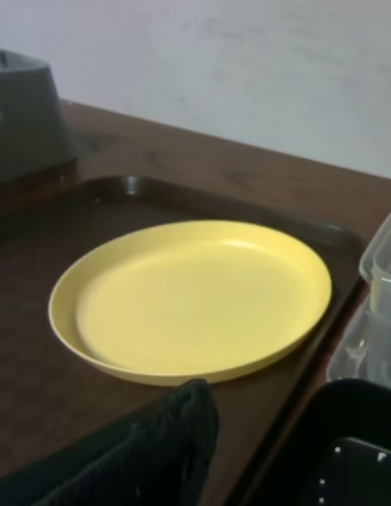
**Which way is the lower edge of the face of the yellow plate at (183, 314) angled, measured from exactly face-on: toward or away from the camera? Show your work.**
Normal (right, down, forward): (-0.09, -0.83, -0.55)
Result: Toward the camera

